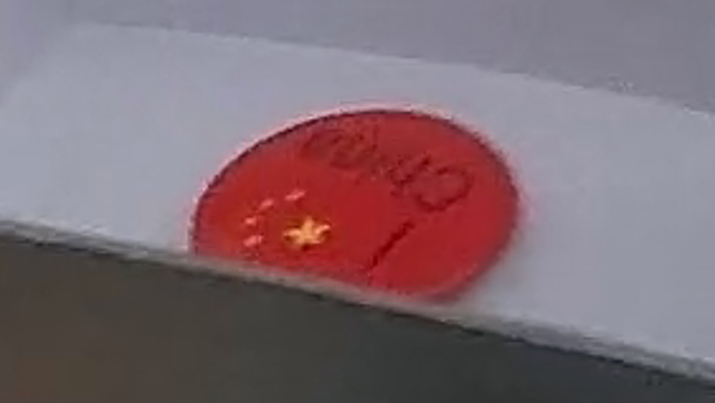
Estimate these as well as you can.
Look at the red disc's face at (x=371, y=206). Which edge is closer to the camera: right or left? right
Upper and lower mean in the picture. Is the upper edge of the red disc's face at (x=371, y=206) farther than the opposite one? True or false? true
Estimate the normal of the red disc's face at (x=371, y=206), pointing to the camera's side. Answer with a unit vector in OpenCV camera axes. [-0.17, -0.74, -0.65]
